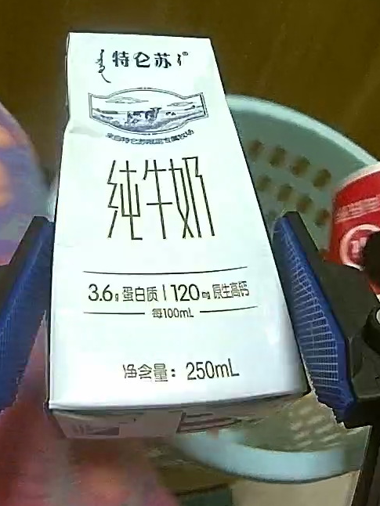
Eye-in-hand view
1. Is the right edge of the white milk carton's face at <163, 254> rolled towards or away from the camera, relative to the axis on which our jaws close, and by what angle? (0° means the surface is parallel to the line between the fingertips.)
5 deg away.
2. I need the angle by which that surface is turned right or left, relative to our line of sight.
6 deg right.
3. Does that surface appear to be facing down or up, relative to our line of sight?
Up.
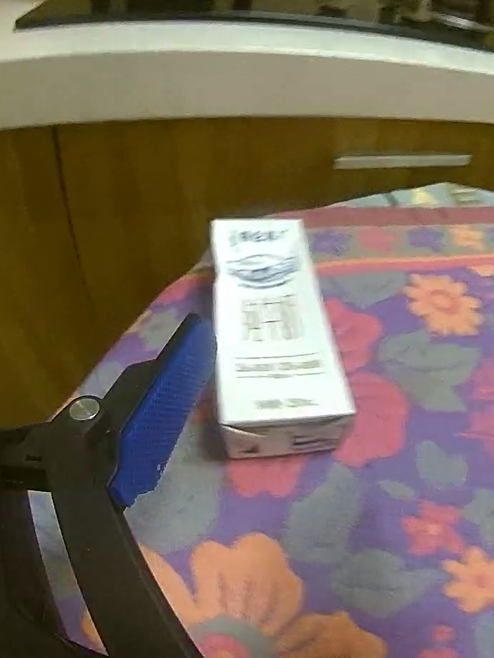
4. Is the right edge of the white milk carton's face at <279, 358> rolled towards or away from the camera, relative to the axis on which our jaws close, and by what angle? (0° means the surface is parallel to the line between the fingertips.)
10 deg away.
